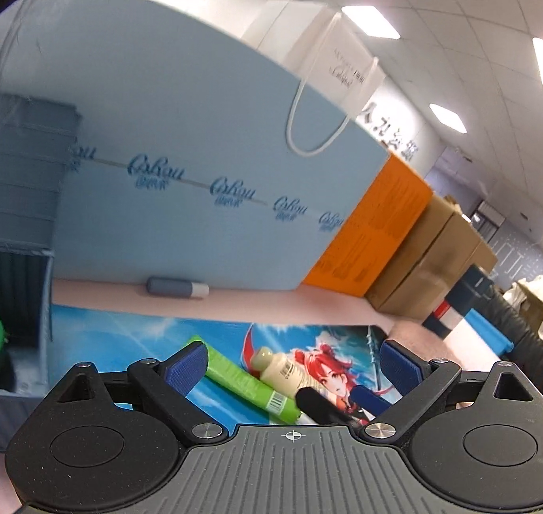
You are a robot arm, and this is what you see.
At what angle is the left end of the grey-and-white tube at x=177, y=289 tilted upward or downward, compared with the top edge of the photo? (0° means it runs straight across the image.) 6 degrees up
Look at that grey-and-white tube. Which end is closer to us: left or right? left
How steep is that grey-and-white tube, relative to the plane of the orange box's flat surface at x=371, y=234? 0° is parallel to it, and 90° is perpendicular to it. 8 degrees
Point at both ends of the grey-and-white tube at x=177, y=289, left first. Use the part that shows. x=146, y=285 and x=209, y=292
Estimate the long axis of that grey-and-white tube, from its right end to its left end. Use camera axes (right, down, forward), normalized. x=-0.78, y=-0.15, z=-0.61
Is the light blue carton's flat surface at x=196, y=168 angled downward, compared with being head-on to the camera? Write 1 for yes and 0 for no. 1
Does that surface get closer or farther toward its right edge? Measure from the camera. farther
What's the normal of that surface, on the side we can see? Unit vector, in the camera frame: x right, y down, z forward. x=0.49, y=0.61, z=-0.62
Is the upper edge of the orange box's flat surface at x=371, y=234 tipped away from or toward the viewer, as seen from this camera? toward
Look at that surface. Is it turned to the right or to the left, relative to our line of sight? right
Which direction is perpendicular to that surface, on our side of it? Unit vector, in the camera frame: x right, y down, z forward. x=0.33, y=0.54, z=-0.77
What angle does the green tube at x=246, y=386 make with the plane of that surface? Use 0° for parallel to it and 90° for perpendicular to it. 48 degrees
